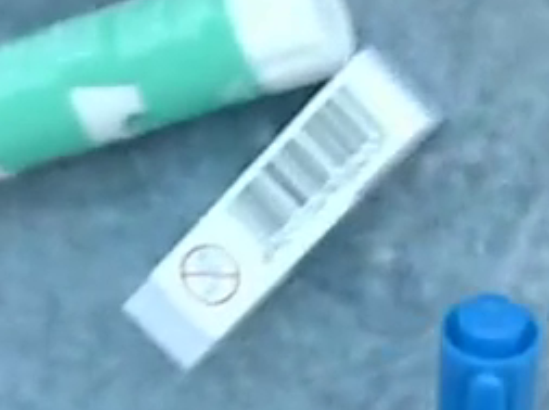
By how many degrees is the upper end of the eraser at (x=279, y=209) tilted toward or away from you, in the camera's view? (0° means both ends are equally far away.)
Toward me by 22°.

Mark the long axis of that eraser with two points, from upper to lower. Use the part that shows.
(x=401, y=77) and (x=153, y=345)

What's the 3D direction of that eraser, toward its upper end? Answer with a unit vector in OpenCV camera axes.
(0.62, -0.70, -0.36)

